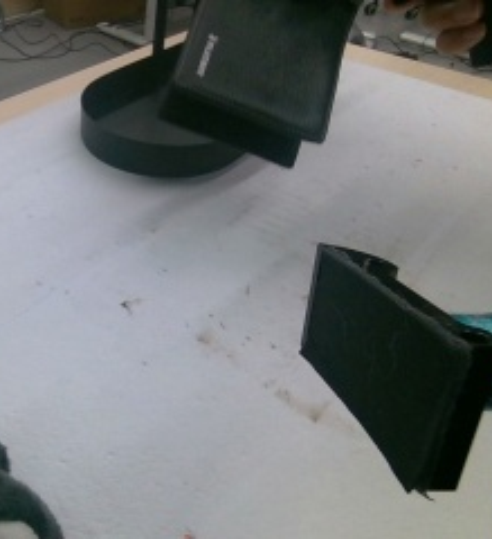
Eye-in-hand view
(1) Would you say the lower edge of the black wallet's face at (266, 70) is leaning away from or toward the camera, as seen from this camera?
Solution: toward the camera
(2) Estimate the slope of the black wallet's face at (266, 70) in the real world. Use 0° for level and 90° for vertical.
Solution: 40°
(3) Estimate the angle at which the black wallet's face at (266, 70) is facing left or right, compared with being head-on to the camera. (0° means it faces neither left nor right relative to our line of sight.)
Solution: right by 17°
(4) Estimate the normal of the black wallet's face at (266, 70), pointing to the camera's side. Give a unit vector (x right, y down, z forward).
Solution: [0.25, -0.13, -0.96]
